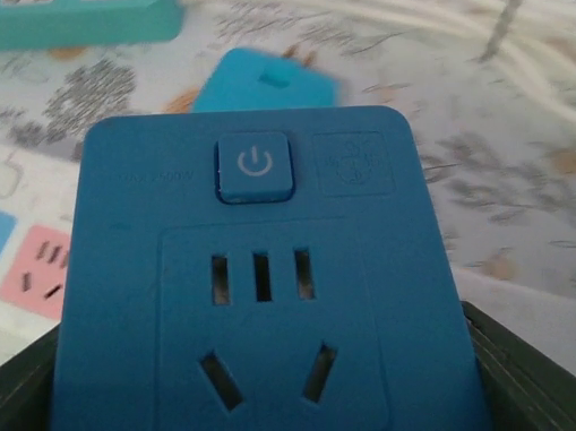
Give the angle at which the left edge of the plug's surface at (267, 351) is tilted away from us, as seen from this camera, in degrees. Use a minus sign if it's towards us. -3
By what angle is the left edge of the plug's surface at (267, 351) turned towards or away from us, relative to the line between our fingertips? 5° towards us
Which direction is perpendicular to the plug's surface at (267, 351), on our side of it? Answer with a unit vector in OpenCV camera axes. (0.10, -0.34, -0.93)
